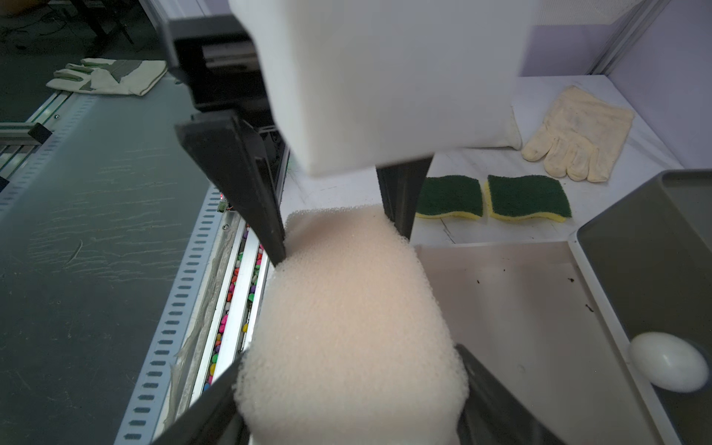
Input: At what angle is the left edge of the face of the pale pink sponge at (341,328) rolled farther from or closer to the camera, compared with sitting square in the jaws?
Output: Farther from the camera by 2°.
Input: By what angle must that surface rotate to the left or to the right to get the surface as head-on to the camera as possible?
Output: Turn it to the right by 5°.
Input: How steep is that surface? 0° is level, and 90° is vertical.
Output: 23°.
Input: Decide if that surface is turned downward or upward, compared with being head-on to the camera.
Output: Upward.
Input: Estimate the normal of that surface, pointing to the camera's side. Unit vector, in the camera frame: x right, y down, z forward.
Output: (-0.03, -0.80, -0.60)
